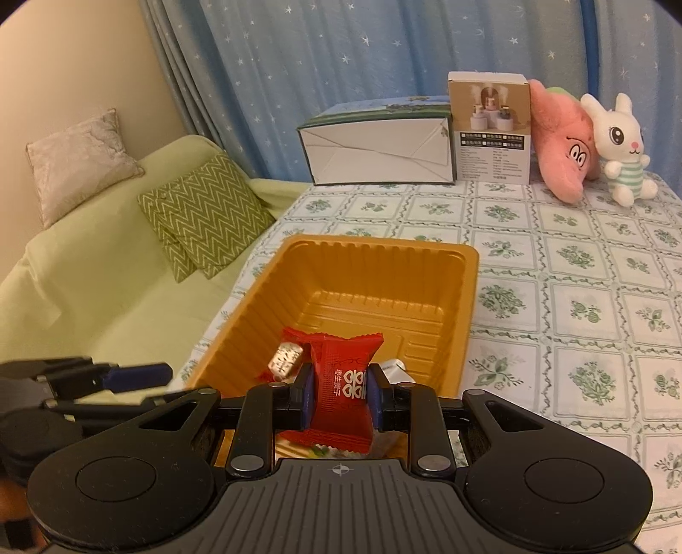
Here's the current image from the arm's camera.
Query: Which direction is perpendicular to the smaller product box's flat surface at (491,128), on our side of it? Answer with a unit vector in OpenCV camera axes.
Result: (-0.36, 0.65, -0.67)
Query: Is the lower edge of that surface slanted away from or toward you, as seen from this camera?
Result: away
